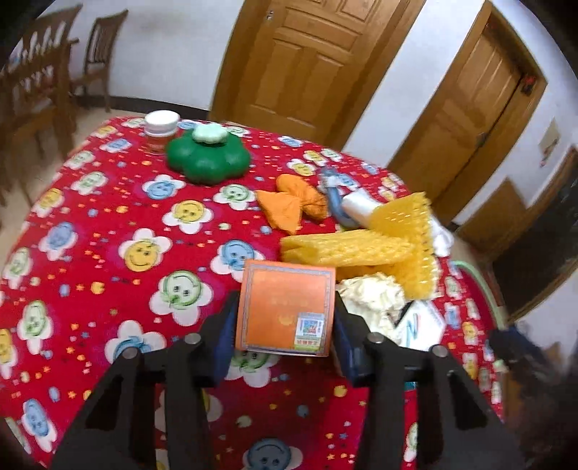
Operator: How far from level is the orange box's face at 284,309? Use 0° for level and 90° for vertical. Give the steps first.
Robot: Normal (right, down, forward): x=0.06, y=-0.32, z=-0.95
Up: x=0.34, y=-0.63, z=-0.70
Result: 28°
